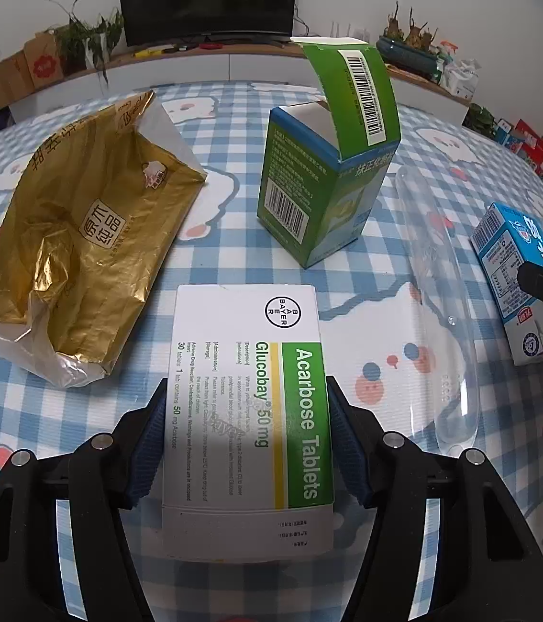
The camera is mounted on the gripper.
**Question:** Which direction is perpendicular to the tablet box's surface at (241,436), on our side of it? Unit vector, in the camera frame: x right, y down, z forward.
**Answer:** x=0.10, y=-0.49, z=-0.87

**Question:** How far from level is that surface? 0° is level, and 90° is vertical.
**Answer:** 1 degree

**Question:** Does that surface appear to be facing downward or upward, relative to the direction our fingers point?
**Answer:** Up

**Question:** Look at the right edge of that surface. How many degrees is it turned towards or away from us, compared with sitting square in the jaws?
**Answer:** Away by 1 degree

